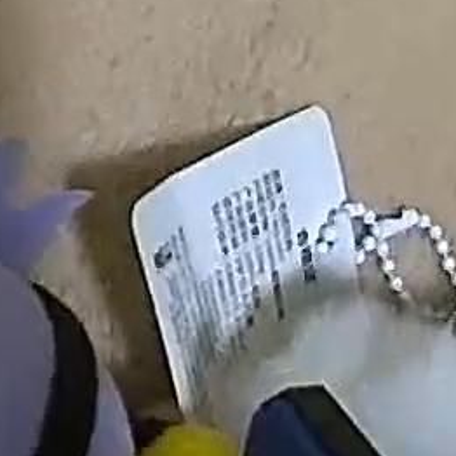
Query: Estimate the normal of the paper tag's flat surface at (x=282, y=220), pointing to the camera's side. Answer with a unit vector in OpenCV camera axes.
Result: [0.62, -0.08, -0.78]
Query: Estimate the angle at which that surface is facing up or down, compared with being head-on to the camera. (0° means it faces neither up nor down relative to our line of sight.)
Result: up by 7°
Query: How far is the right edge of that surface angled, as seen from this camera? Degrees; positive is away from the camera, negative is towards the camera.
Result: 42
